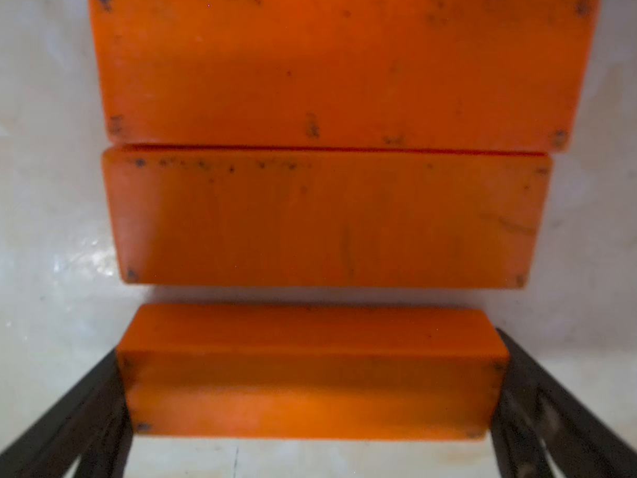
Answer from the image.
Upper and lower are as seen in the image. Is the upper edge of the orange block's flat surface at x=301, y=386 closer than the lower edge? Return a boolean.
True
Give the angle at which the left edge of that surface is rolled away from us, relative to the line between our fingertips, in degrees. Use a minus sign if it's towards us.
0
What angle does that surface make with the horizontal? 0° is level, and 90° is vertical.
1°.
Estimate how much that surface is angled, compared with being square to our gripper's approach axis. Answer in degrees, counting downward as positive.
-10
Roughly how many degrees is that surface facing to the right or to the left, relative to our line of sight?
0°.
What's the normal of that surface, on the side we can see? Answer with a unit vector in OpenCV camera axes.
[0.05, 0.47, -0.88]
